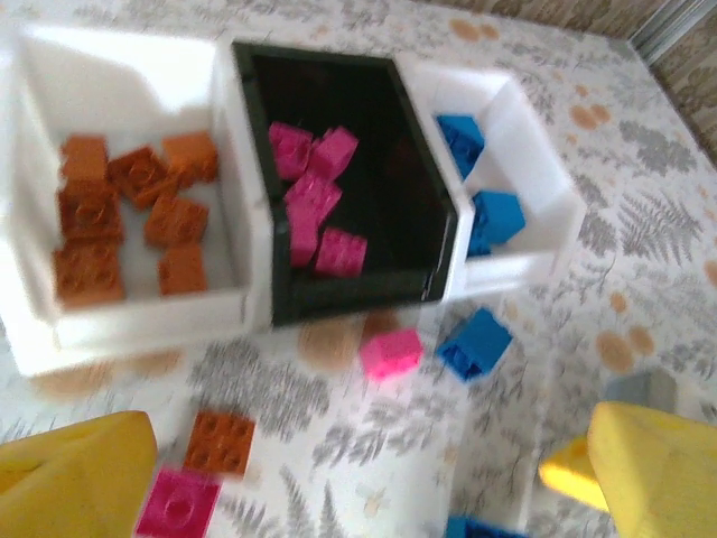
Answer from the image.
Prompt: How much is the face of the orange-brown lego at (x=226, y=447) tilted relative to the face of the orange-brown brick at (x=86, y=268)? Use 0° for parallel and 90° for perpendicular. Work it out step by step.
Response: Normal (right, down, forward): [0.33, -0.45, -0.83]
Other normal: [0.41, -0.36, -0.84]
Result: 6 deg

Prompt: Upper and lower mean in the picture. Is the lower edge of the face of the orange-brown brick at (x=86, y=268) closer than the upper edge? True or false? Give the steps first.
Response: Normal (right, down, forward): [0.41, -0.36, -0.84]
Result: true

